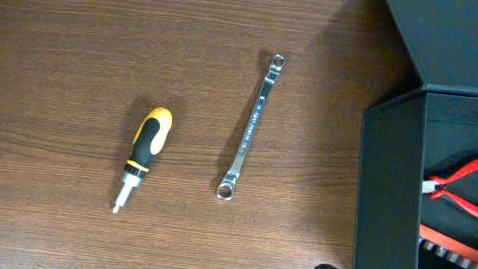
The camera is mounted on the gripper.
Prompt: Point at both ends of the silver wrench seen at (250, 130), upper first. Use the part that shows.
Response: (279, 54) and (223, 199)

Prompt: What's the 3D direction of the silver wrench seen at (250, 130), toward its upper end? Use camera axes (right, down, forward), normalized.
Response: x=0.34, y=-0.90, z=0.26

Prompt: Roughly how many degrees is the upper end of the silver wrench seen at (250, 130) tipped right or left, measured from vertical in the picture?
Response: Right by 21 degrees.

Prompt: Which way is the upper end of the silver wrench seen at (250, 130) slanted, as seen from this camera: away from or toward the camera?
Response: Away.

